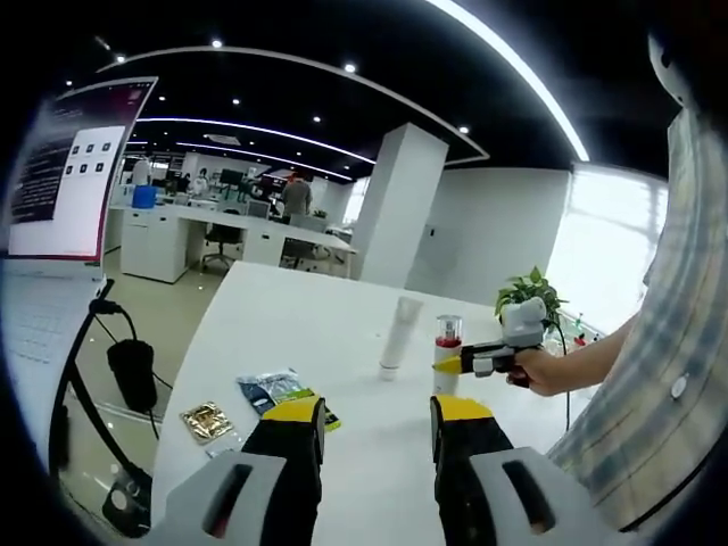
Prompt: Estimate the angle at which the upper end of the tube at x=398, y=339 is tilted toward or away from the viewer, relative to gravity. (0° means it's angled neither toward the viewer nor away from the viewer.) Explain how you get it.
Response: Ends: upper x=412, y=298; lower x=384, y=379
Axis, lower to upper (right, down, forward): [0.26, -0.95, -0.16]
Up: [0.28, -0.94, -0.20]
Result: 2 degrees away

